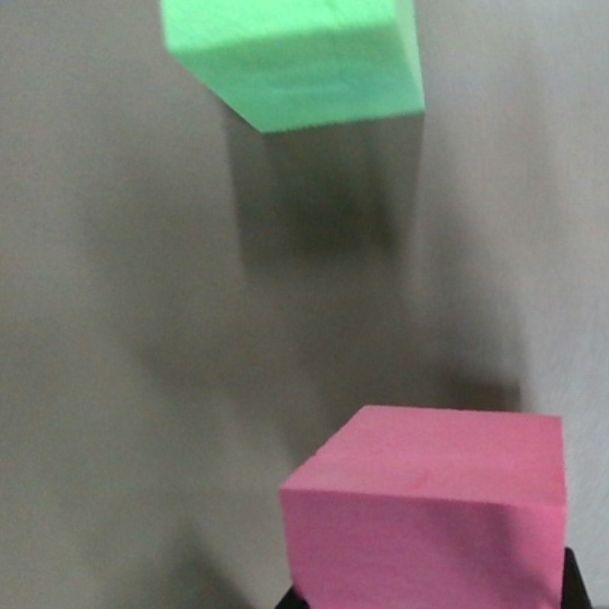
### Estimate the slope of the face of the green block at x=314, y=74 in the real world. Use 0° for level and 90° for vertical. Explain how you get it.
Normal (right, down, forward): [0.12, 0.99, -0.12]
Up: [-0.32, -0.07, -0.95]
Result: 89°.

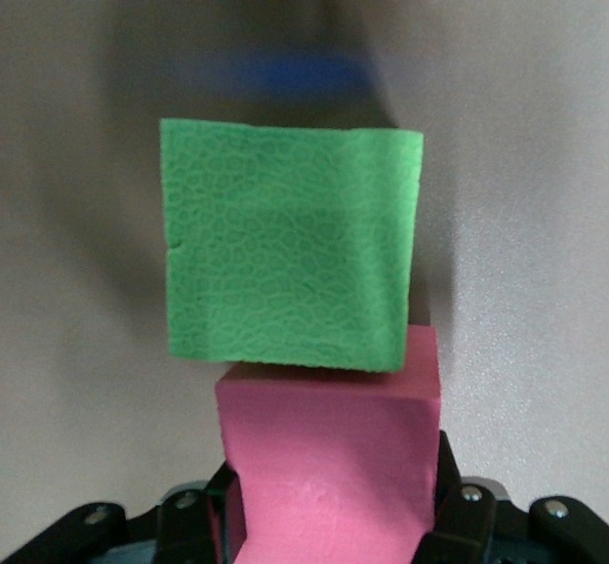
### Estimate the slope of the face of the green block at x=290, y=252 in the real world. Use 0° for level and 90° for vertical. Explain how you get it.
Normal (right, down, forward): [-0.19, 0.12, -0.97]
Up: [-0.15, 0.22, -0.96]
Result: 6°.

